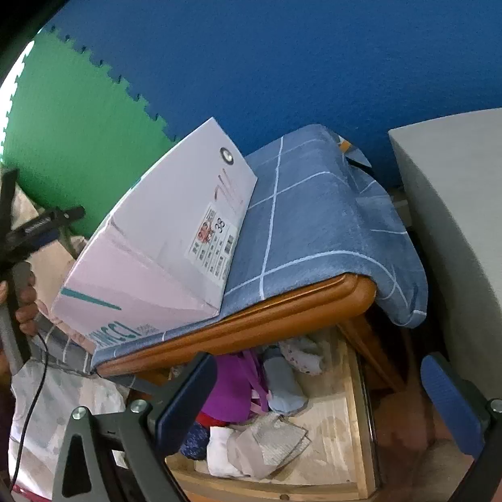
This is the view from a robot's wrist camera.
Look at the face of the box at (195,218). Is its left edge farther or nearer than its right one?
Nearer
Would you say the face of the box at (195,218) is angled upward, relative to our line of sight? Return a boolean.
True
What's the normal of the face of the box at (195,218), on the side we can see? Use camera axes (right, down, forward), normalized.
x=0.77, y=-0.35, z=-0.53
